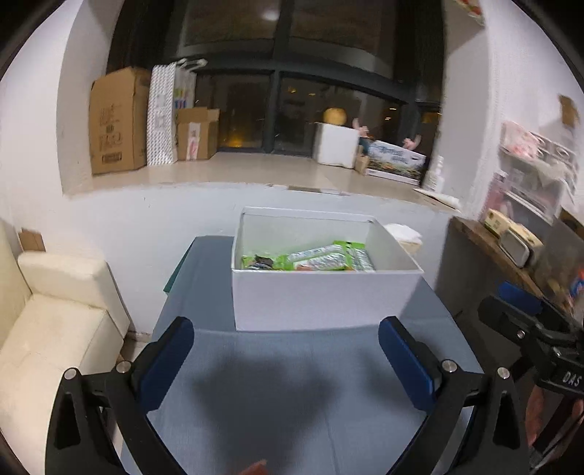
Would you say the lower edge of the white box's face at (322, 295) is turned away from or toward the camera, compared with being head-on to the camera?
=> Away.
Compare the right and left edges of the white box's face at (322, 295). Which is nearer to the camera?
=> Left.
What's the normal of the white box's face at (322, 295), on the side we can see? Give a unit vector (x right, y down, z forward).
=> x=0.12, y=0.50, z=-0.86
